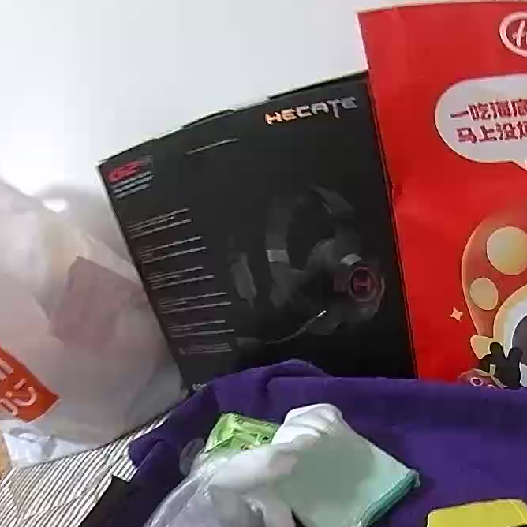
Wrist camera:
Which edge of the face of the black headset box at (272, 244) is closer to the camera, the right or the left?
Right
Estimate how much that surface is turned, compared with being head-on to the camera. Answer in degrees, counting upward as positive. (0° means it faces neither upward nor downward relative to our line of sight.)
-22
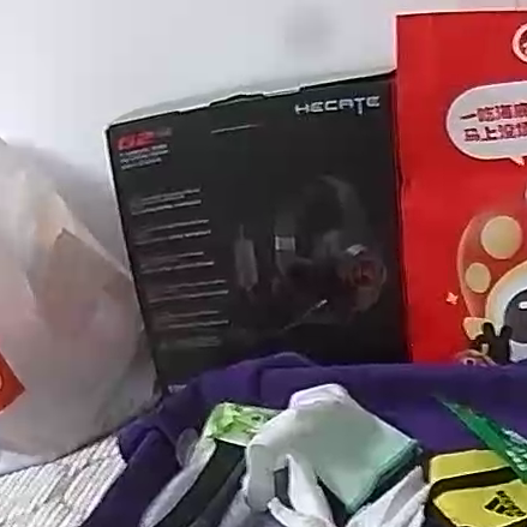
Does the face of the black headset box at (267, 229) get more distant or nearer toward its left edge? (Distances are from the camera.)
More distant
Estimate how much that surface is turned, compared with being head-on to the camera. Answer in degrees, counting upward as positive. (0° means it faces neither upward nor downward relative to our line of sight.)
-18
